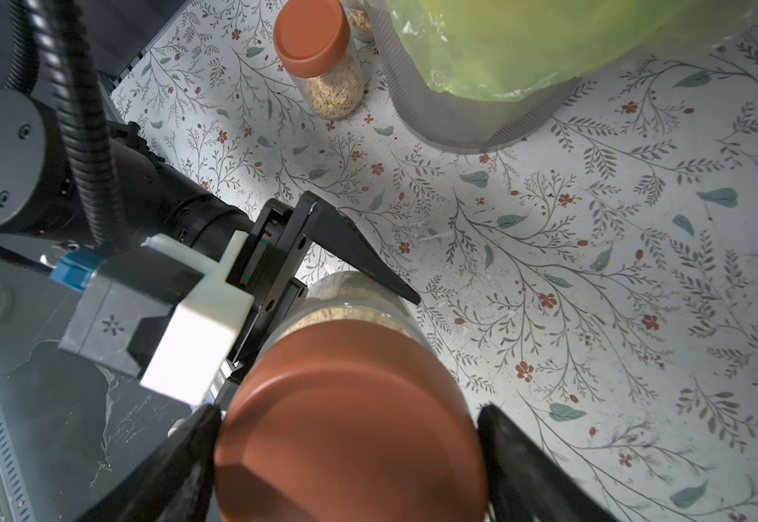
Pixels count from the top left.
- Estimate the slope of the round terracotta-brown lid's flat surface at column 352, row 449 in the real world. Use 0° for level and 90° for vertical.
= 20 degrees
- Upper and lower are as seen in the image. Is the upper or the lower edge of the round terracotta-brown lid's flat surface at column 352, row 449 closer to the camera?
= Upper
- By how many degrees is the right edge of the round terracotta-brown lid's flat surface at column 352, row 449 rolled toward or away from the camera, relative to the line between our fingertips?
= 3 degrees toward
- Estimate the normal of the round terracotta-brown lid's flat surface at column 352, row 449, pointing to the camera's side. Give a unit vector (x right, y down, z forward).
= [0.04, 0.16, -0.99]
